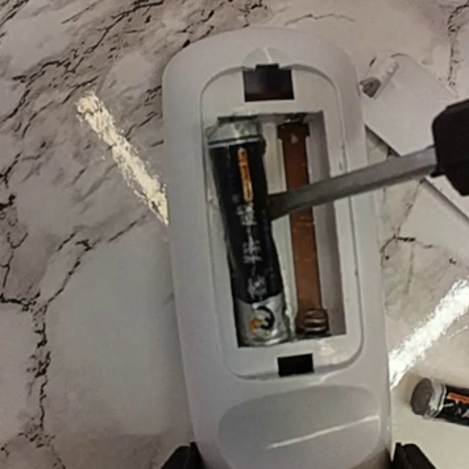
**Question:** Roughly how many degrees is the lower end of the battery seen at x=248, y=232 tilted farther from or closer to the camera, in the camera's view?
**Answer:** 5 deg closer

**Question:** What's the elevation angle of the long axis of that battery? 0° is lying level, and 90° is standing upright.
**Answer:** 0 deg

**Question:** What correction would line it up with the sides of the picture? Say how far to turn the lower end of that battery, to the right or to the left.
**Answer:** Turn it 11 deg left

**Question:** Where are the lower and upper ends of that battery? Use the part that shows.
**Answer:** x=271, y=345 and x=227, y=119

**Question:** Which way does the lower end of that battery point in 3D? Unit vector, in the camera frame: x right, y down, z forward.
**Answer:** (0.19, 0.98, -0.08)

